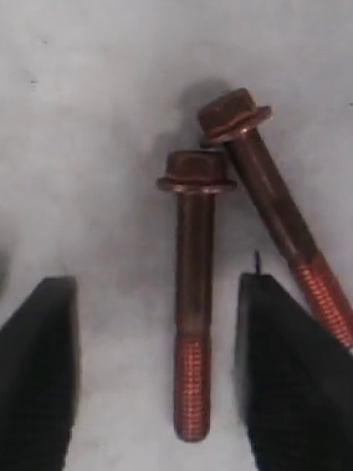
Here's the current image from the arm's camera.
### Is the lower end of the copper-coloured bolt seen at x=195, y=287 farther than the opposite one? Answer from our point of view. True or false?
true

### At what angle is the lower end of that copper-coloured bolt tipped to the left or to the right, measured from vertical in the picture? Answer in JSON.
{"direction": "left", "degrees": 2}

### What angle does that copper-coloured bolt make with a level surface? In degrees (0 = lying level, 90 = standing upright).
5°

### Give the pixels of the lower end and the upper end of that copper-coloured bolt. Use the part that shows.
x=190, y=441 and x=199, y=150

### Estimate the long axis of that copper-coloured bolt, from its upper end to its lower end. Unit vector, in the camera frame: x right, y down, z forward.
[-0.03, 0.99, 0.16]

